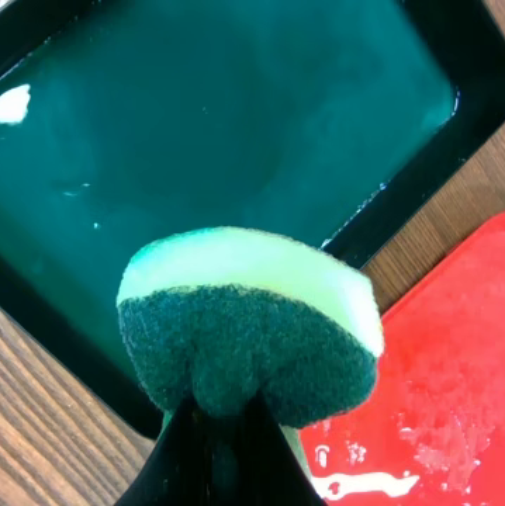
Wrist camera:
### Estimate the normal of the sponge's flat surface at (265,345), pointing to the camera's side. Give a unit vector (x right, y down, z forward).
x=0.03, y=0.58, z=-0.81

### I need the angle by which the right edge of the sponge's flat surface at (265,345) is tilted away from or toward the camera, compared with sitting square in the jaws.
1 degree toward the camera

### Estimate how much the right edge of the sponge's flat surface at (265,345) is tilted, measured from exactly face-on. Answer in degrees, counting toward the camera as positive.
-4

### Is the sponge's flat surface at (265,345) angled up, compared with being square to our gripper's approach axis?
no

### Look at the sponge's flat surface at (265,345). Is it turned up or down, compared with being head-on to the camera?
down

